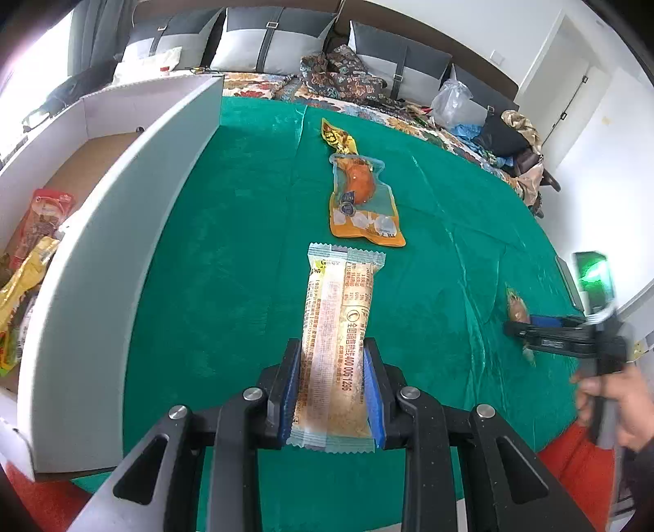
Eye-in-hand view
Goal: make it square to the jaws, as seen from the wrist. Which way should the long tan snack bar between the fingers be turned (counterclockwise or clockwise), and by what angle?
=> Turn it 4° counterclockwise.
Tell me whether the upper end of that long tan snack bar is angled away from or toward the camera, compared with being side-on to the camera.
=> Away from the camera.
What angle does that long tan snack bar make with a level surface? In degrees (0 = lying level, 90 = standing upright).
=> 12°.
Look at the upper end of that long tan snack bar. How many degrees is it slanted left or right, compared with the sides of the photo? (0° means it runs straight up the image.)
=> 4° right.
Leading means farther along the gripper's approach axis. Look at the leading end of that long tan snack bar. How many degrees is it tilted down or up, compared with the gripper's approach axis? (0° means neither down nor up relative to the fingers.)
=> 52° up.
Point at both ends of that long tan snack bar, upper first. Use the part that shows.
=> [339, 244] and [326, 451]
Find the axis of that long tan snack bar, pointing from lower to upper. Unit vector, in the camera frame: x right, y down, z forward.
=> [0.07, -0.90, 0.43]
